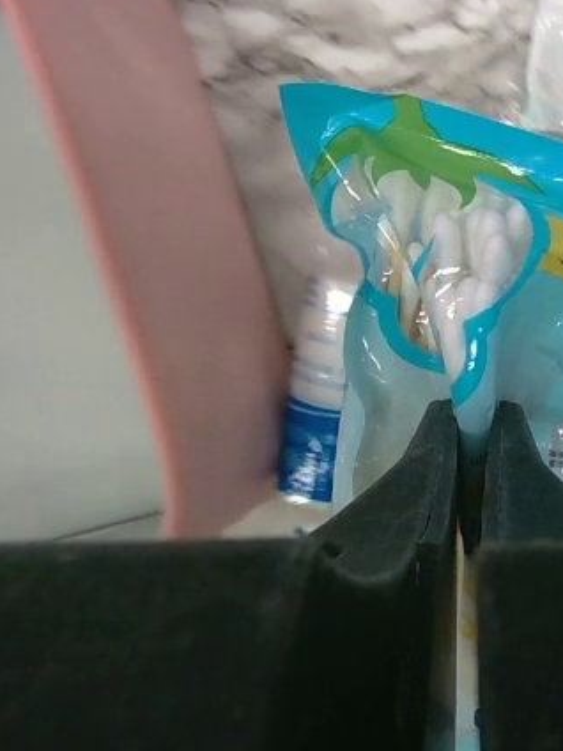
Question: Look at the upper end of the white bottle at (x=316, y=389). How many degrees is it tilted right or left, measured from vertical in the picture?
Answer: right by 6 degrees

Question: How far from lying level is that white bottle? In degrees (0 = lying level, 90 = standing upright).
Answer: 6 degrees

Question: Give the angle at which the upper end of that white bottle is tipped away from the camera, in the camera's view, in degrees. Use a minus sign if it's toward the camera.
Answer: -9

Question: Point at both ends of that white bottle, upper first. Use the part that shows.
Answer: (x=327, y=278) and (x=305, y=503)

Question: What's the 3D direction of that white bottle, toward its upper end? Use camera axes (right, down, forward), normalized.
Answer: [0.08, -0.99, -0.13]

